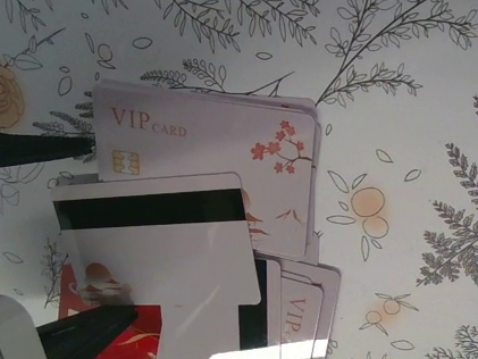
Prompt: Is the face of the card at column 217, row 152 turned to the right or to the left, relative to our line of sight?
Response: Left.

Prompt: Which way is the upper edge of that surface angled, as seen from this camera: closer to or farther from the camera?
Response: Closer.

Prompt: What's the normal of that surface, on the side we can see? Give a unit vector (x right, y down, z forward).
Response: [-0.42, 0.22, -0.88]

